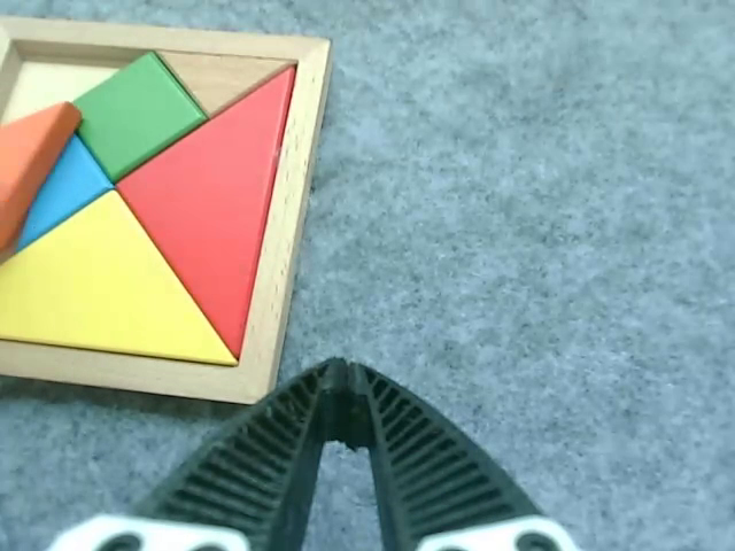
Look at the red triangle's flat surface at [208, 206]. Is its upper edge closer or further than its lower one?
further
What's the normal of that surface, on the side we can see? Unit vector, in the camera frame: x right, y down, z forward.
(-0.04, -0.28, -0.96)
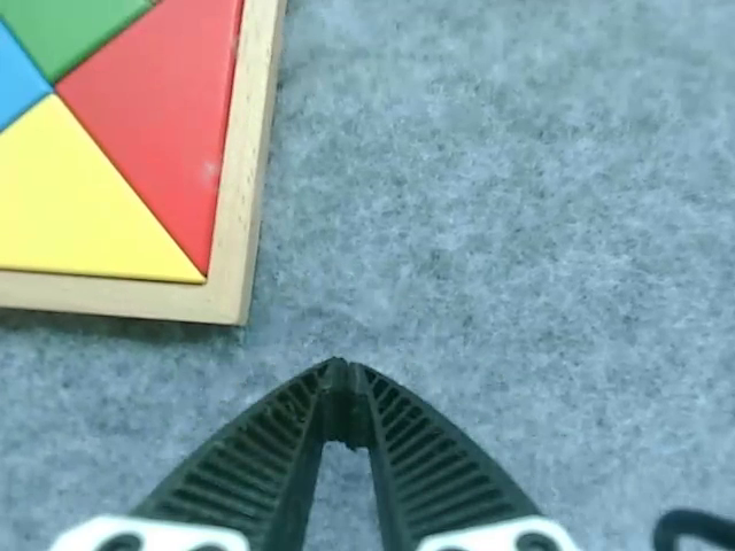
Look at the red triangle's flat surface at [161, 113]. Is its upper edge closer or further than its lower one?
further
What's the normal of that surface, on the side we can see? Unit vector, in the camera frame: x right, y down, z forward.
(-0.04, -0.14, -0.99)
